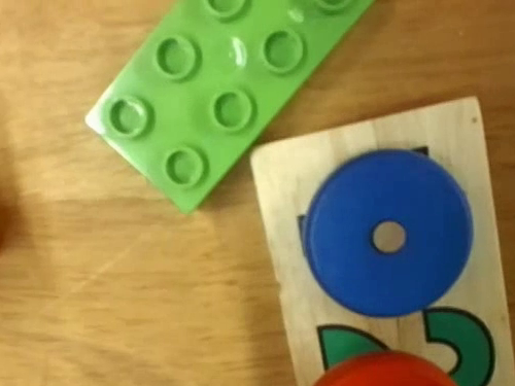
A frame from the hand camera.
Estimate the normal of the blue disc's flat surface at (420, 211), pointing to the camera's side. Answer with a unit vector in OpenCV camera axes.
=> x=-0.04, y=0.02, z=-1.00
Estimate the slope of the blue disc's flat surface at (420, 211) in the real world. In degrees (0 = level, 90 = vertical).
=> 1°
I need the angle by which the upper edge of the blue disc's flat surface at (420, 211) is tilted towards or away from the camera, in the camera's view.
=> towards the camera by 3°
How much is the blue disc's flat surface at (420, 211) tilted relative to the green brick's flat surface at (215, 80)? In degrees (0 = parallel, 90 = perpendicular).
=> 2°
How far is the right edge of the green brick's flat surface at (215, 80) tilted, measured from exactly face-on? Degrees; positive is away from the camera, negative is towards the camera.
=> -4
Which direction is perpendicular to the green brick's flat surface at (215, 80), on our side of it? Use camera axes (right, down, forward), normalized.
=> x=-0.02, y=0.03, z=-1.00
